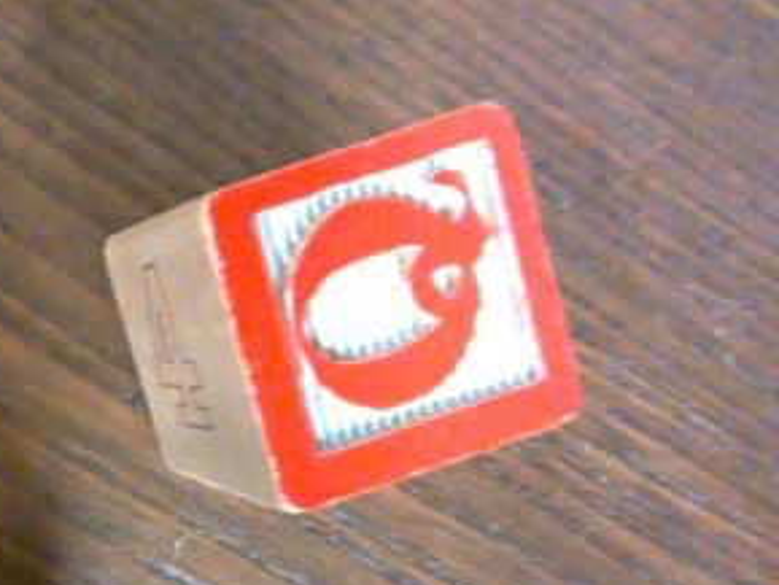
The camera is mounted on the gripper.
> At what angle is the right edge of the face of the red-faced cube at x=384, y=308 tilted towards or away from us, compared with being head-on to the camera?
30° away.
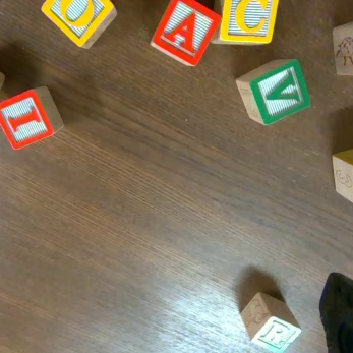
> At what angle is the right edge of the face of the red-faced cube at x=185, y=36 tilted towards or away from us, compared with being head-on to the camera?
7° away.
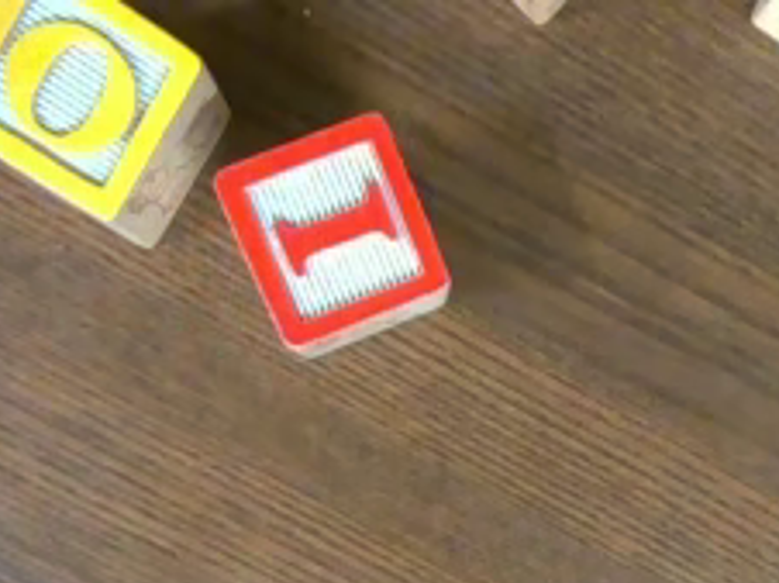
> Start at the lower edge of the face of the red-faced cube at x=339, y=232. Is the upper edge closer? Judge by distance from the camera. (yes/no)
No.
